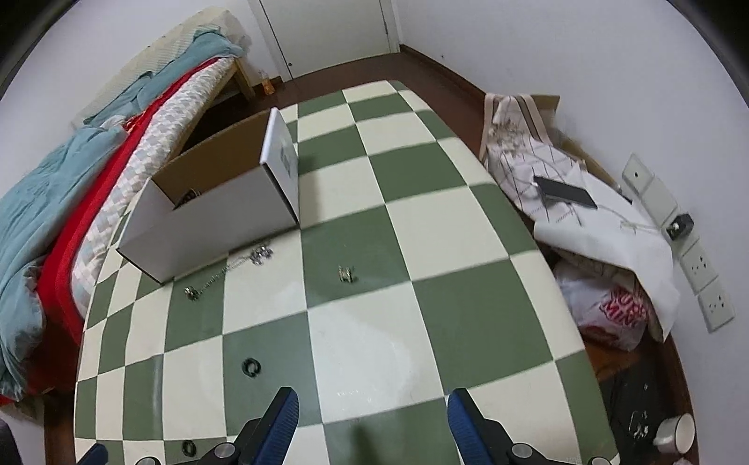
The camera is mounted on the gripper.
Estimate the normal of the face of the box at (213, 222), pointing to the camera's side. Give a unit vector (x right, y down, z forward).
(0.20, 0.71, -0.67)

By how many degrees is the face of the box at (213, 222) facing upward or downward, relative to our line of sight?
43 degrees down

